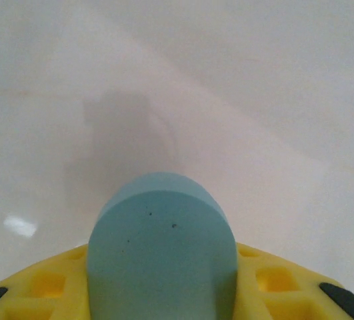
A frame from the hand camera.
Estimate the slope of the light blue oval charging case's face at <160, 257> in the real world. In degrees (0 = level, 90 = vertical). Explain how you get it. Normal (right, down, forward): [0.10, 0.06, -0.99]
Up: [0.22, 0.17, -0.96]
Result: 9°.
